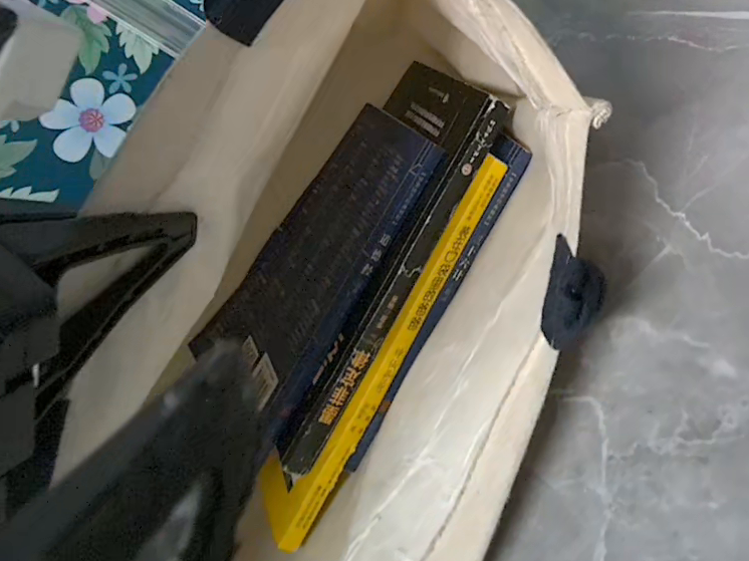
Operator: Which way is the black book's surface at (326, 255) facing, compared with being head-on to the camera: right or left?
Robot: left
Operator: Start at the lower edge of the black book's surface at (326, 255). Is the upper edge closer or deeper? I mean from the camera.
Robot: deeper
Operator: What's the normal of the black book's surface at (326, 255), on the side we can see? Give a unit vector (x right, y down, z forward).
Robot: [-0.72, -0.21, -0.66]
